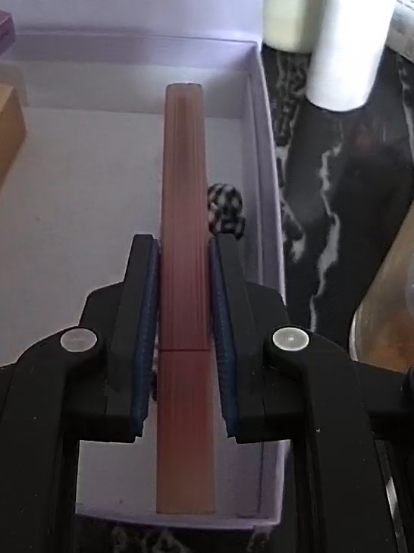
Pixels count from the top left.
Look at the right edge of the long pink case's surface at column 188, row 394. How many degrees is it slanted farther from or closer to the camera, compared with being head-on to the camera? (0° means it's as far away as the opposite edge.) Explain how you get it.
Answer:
Normal (right, down, forward): x=0.05, y=-0.36, z=-0.93
Result: 1 degree farther.
